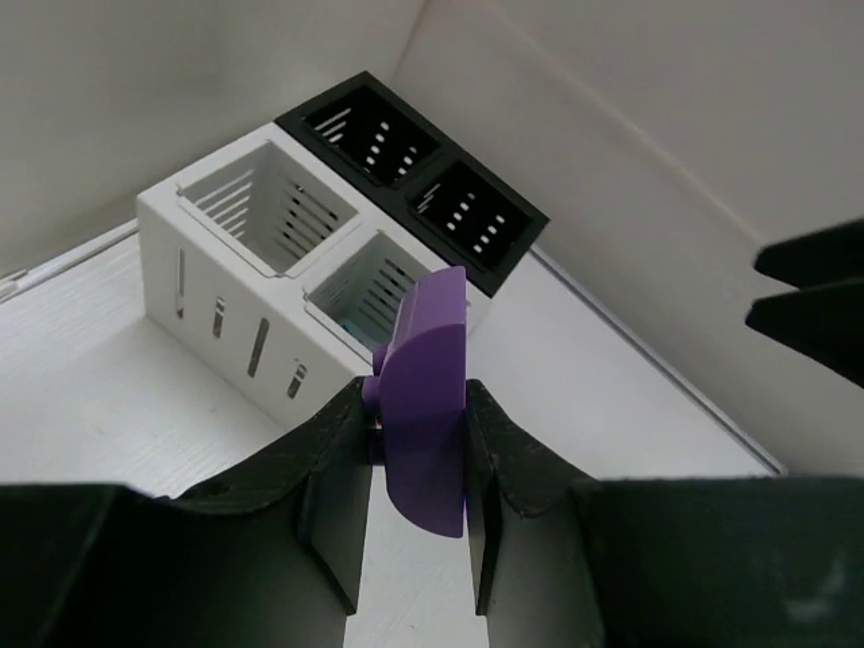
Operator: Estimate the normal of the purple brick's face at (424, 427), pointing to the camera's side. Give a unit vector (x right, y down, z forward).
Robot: [-0.03, 0.43, -0.90]
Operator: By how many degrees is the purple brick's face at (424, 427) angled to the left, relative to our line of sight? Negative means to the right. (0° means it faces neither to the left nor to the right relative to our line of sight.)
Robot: 3
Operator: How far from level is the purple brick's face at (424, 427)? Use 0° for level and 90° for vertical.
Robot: 61°
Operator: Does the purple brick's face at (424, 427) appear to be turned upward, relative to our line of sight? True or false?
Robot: false
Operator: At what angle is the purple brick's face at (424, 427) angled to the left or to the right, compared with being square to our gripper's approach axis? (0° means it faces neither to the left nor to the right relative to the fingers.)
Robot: left by 2°
